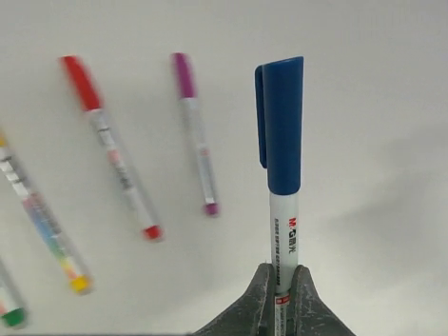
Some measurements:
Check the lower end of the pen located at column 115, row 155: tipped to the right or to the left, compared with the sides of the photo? To the right
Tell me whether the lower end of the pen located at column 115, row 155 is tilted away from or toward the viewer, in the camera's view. Toward the viewer
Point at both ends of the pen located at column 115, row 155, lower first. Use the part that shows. column 156, row 240 and column 67, row 56
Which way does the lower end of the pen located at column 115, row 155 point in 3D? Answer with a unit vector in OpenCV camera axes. (0.41, 0.89, -0.21)
